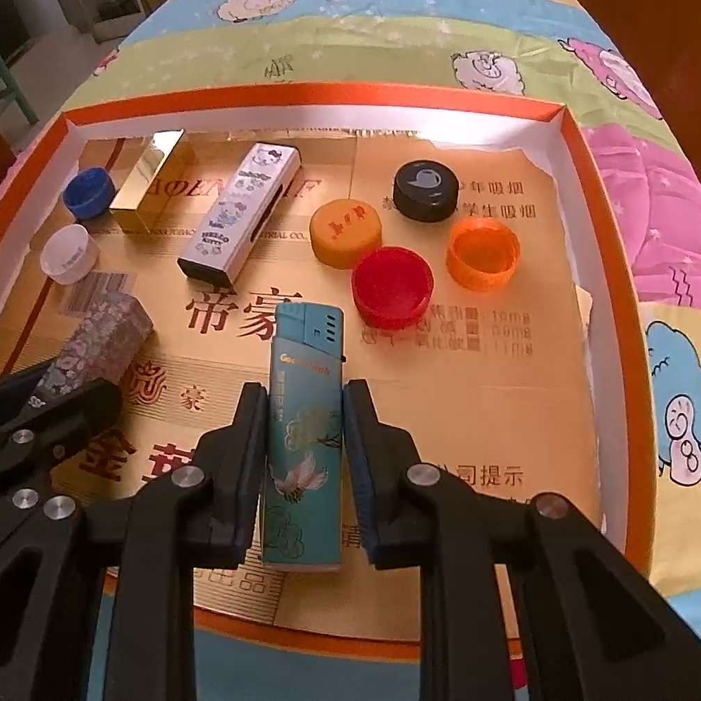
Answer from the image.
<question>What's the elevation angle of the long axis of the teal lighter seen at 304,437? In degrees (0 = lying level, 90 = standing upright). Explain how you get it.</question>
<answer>Ends: upper 310,303; lower 299,570
Axis, lower to upper (right, down, forward): (-0.01, -0.93, 0.36)
Up: (-0.04, -0.39, -0.92)
Result: 2°</answer>
